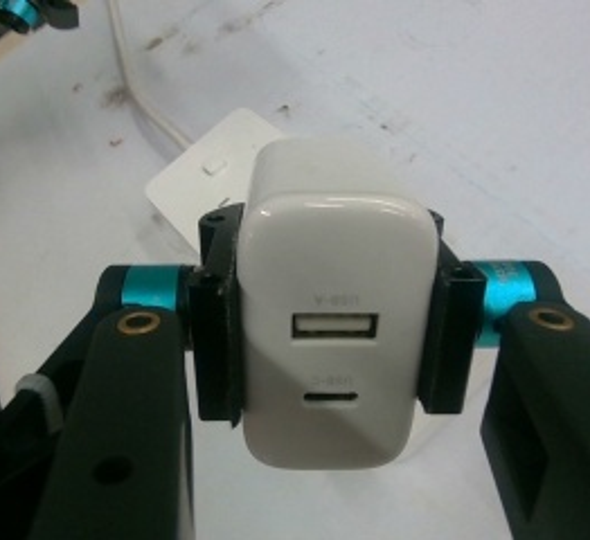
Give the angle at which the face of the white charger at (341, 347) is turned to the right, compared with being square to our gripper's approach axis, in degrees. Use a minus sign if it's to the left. -1
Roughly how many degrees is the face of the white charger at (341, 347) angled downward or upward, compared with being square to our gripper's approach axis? Down by 4°.
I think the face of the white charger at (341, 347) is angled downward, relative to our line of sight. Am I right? Yes.
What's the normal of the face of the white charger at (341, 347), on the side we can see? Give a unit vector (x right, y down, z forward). [0.02, 0.38, -0.93]
